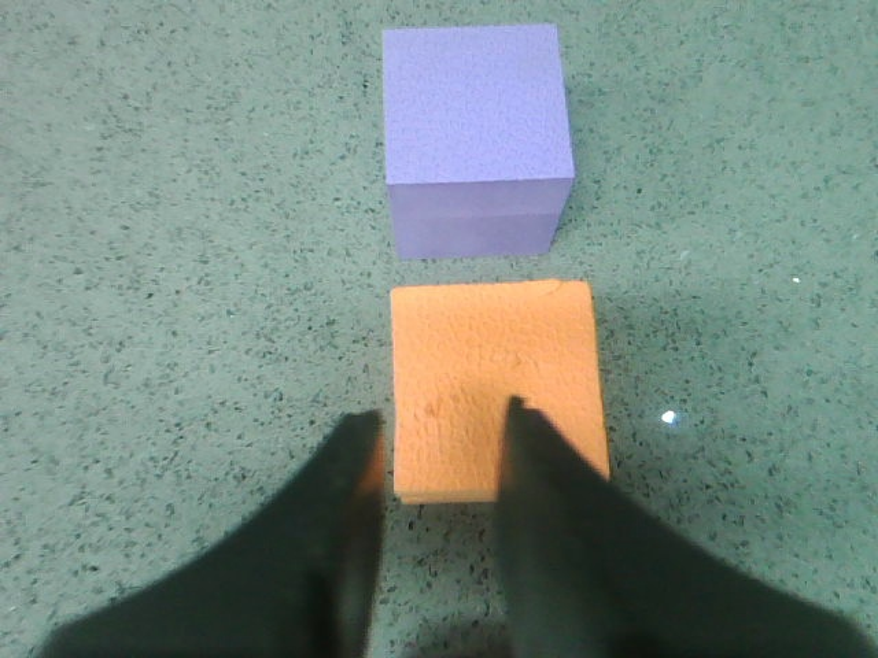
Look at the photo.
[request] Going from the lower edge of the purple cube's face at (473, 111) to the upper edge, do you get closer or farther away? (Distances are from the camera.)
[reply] farther away
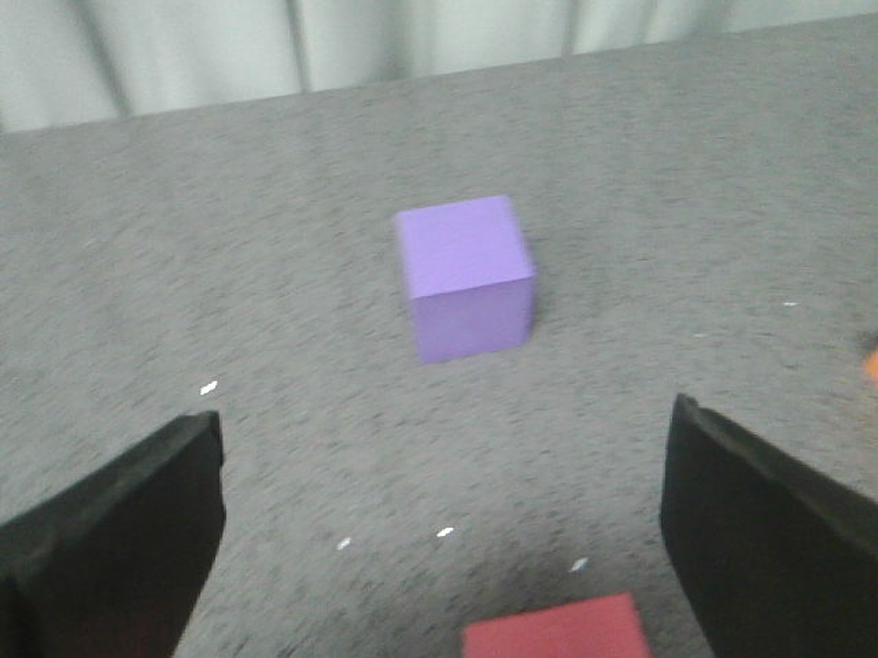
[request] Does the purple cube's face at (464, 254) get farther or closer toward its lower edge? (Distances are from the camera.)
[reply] closer
